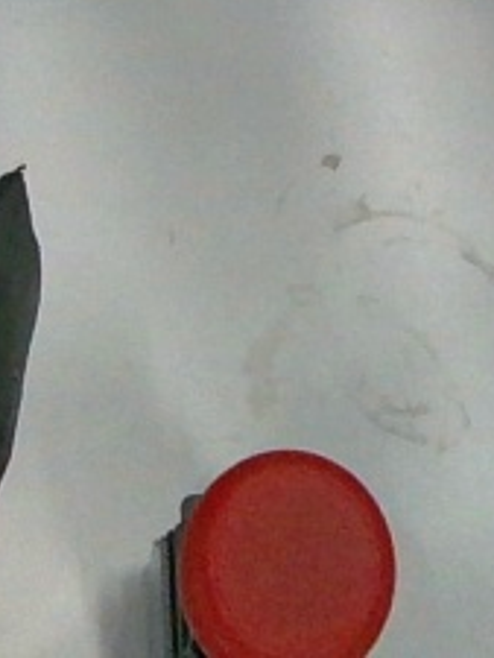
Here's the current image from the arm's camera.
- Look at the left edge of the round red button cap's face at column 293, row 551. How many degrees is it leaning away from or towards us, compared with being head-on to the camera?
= Towards by 14 degrees.
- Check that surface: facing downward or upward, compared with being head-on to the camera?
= Up.
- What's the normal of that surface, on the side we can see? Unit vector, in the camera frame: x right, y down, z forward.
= x=0.20, y=-0.37, z=-0.91
